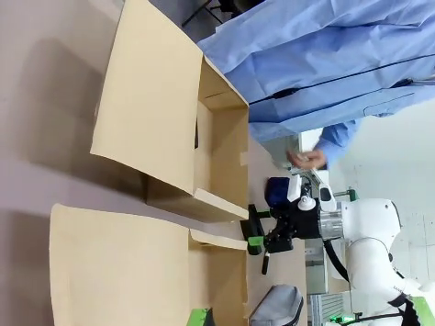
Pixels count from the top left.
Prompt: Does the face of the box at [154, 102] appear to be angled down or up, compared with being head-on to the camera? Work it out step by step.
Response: Normal (right, down, forward): x=0.90, y=-0.14, z=-0.42
Result: up

